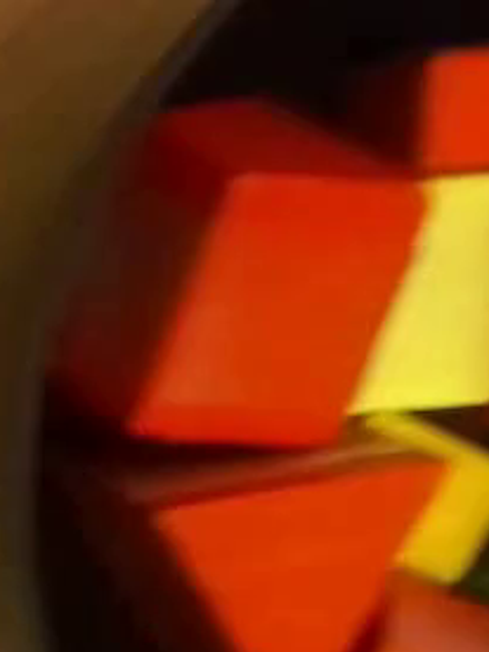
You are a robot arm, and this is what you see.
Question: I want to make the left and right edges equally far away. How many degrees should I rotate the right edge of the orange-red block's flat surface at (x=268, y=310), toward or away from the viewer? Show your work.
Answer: Normal (right, down, forward): [0.36, 0.15, -0.92]
Result: turn it 22° toward the viewer

